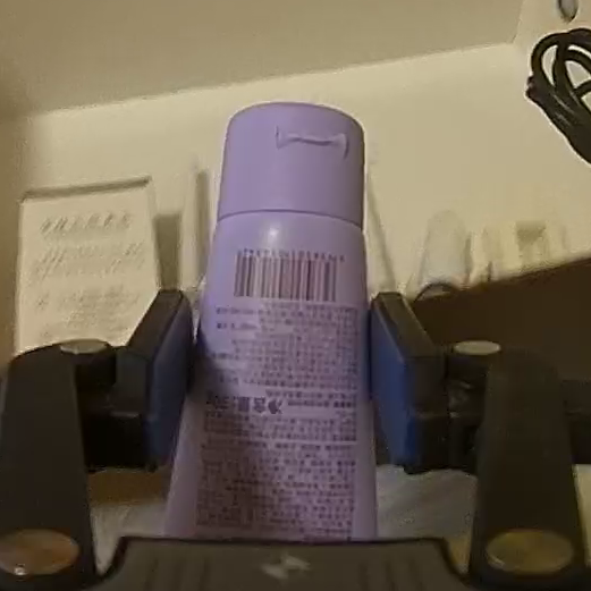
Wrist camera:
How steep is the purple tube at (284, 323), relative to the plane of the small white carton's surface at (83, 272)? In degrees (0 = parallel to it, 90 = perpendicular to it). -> 19 degrees.
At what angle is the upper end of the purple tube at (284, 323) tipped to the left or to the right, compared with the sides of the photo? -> To the right by 1 degree.
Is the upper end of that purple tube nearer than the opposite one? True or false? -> False.
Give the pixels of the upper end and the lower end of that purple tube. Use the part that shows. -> (286, 102) and (281, 542)
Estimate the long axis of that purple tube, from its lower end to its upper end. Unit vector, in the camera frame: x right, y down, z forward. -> (0.01, -0.96, 0.29)
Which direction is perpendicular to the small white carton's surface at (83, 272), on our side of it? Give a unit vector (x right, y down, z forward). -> (0.02, -0.59, -0.81)
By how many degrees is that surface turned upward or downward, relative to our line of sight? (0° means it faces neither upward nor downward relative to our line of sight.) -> Upward by 39 degrees.
